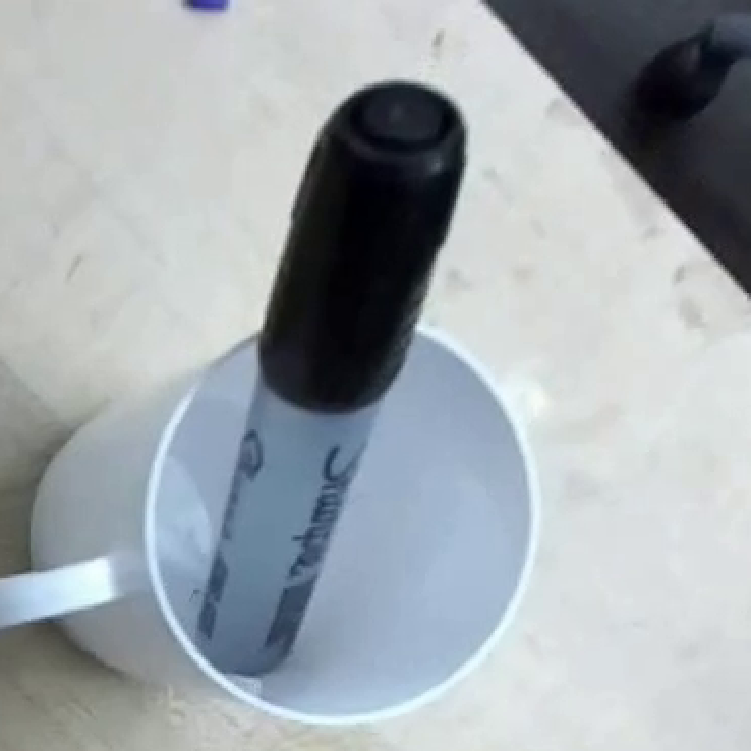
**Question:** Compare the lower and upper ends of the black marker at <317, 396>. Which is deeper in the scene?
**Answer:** Lower

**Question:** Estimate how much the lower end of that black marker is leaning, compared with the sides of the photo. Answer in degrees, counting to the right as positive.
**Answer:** -16

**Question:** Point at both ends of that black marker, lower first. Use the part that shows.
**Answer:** <234, 675> and <409, 83>

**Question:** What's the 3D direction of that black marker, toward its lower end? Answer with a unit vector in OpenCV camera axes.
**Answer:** (-0.19, 0.70, 0.69)

